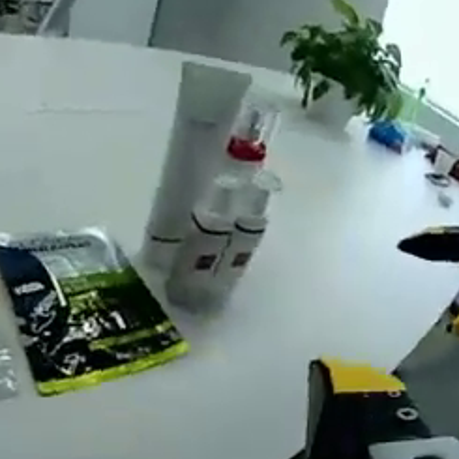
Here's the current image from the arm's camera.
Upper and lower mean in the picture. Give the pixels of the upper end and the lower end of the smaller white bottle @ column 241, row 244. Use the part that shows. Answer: column 264, row 185 and column 216, row 303
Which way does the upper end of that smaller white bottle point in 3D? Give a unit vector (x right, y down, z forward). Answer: x=0.31, y=-0.83, z=-0.46
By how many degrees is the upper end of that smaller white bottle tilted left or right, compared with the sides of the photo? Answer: 22 degrees right
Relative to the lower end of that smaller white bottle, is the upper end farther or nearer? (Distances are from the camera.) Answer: Nearer
